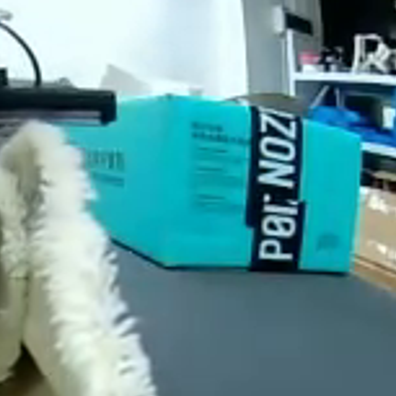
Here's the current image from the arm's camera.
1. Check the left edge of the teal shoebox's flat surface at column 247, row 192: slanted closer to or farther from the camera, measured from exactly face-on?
closer
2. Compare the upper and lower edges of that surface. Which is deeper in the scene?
lower
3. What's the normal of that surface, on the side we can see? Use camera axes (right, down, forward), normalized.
x=0.51, y=0.14, z=-0.85
